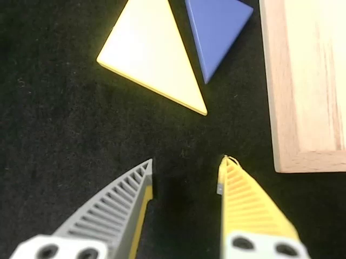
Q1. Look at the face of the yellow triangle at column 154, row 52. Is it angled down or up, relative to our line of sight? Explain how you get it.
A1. Normal (right, down, forward): (-0.05, -0.14, -0.99)
Result: Up

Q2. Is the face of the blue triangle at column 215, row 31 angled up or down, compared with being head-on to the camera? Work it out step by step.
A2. Normal (right, down, forward): (-0.07, -0.13, -0.99)
Result: Up

